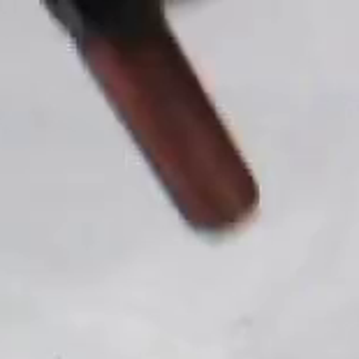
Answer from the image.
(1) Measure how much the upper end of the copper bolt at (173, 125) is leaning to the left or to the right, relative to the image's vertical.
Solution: 31° to the left
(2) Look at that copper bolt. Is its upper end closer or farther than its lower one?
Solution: Closer
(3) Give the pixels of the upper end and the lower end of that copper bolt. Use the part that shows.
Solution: (109, 18) and (232, 225)
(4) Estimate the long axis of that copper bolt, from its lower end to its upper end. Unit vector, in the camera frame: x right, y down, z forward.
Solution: x=-0.47, y=-0.74, z=-0.48
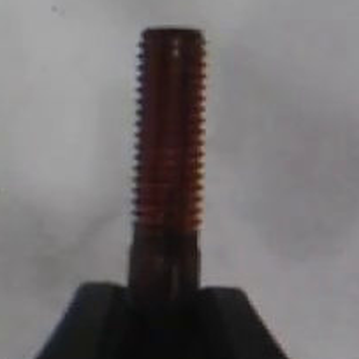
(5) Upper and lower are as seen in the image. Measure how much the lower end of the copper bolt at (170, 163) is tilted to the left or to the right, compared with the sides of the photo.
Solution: 3° to the left
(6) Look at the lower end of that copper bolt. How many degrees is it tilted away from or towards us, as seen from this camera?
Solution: 3° towards us
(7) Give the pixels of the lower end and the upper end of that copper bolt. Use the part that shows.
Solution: (164, 300) and (176, 28)
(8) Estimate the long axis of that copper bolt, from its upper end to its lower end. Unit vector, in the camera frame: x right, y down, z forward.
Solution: x=-0.04, y=1.00, z=-0.04
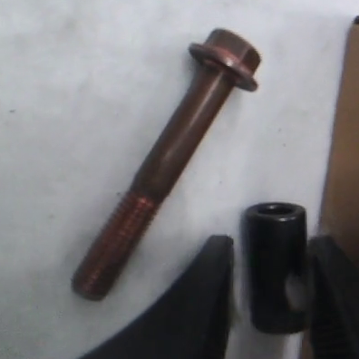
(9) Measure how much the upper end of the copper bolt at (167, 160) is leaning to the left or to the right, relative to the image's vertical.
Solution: 31° to the right
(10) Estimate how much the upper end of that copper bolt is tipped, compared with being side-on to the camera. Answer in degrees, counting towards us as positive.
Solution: 2
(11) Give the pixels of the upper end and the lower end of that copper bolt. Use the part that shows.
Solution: (241, 37) and (84, 297)
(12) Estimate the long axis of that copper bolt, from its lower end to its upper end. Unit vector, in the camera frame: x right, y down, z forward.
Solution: x=0.50, y=-0.86, z=-0.05
